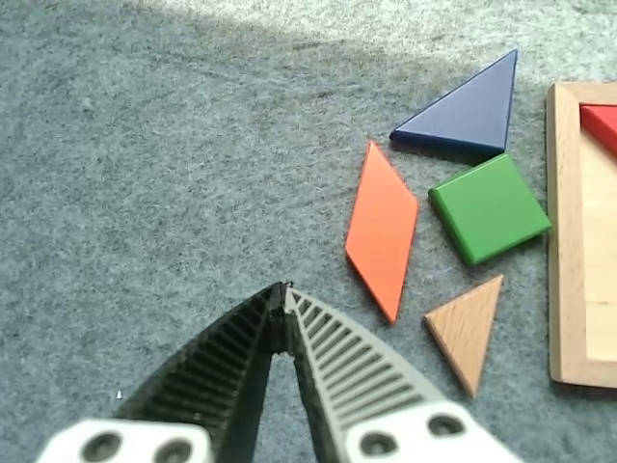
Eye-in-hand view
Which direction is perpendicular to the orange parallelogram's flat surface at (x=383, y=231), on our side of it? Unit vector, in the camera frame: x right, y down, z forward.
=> [-0.09, -0.19, -0.98]
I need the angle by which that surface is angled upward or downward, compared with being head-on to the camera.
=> 11 degrees upward
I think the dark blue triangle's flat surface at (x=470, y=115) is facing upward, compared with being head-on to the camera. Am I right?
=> yes
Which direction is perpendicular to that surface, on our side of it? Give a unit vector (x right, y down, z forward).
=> [-0.07, -0.19, -0.98]
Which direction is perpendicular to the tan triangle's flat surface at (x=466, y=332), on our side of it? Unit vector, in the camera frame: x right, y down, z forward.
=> [-0.07, -0.20, -0.98]
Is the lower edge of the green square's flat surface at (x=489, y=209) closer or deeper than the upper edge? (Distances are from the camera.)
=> closer
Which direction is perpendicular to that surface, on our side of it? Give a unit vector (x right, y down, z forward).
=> [-0.08, -0.20, -0.98]
